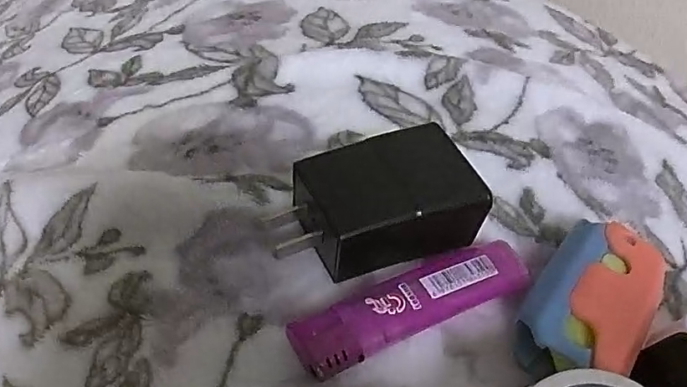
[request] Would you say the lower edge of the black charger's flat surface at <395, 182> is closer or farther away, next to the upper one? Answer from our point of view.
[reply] Closer
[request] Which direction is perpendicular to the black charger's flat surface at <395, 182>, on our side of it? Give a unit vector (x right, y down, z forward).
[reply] [0.02, -0.64, -0.77]
